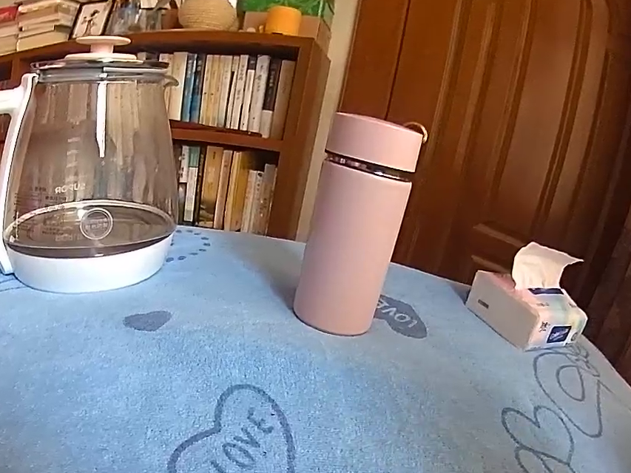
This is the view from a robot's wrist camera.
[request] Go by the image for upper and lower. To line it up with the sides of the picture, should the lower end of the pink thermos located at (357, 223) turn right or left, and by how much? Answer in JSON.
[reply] {"turn": "right", "degrees": 14}
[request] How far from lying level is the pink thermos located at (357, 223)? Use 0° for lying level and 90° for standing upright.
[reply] 88°.
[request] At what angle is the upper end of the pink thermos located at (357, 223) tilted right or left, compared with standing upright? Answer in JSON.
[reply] {"direction": "left", "degrees": 2}
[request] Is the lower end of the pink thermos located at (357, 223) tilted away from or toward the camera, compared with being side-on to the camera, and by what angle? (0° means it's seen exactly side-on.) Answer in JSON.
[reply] {"direction": "away", "degrees": 13}
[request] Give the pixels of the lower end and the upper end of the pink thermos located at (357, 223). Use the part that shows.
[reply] (328, 334) and (383, 113)
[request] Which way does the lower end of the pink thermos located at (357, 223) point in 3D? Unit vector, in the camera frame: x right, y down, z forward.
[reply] x=-0.21, y=0.94, z=0.26
